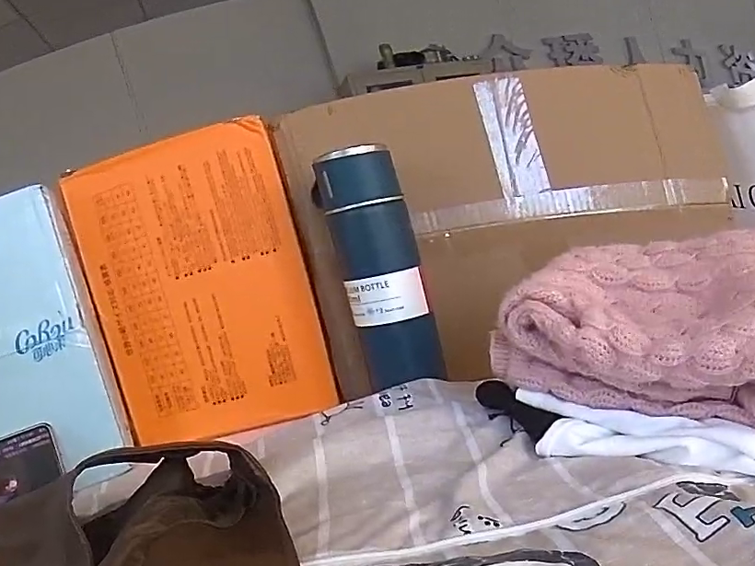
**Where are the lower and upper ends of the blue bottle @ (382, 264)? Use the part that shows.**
(411, 383) and (349, 147)

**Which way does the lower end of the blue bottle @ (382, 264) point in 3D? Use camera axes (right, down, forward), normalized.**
(0.23, 0.97, 0.07)

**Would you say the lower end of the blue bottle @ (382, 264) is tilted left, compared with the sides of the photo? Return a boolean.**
false

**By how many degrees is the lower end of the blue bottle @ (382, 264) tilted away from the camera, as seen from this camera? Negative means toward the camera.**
3

